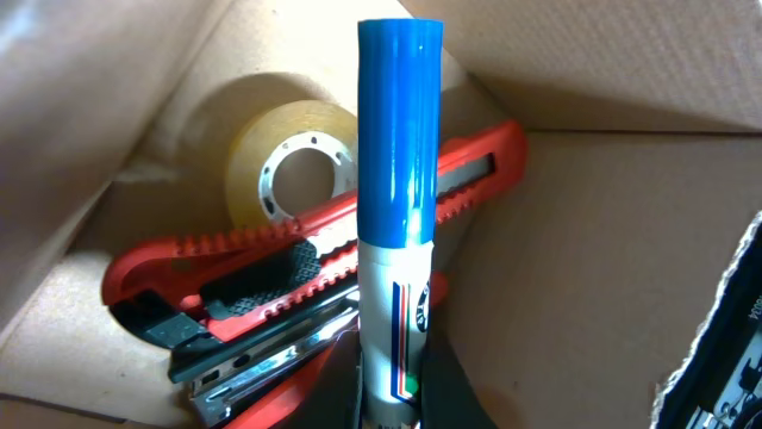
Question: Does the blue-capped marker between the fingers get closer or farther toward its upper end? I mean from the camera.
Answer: Closer.

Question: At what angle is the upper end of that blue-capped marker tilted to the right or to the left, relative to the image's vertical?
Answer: 0°.

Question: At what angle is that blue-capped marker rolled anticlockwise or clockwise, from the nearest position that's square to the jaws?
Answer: 1° anticlockwise.

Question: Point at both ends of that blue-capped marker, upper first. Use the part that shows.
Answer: (398,19) and (395,428)

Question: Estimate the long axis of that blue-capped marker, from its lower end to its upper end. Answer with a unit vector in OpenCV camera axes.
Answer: x=0.00, y=-0.98, z=-0.21

